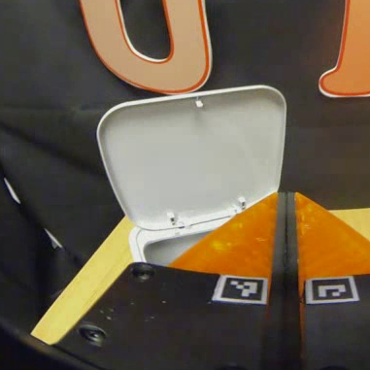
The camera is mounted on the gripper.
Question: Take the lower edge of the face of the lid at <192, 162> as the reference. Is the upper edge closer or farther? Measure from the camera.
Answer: closer

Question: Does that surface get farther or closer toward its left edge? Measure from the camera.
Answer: closer

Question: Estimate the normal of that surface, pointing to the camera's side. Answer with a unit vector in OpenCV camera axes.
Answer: (0.28, 0.65, -0.70)

